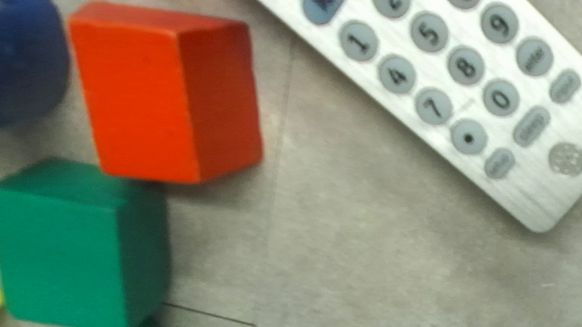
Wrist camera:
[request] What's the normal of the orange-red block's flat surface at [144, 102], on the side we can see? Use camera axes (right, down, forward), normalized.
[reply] (-0.27, 0.30, -0.92)
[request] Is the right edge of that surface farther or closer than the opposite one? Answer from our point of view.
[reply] Closer.
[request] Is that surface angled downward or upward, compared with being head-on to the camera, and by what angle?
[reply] Down by 16°.
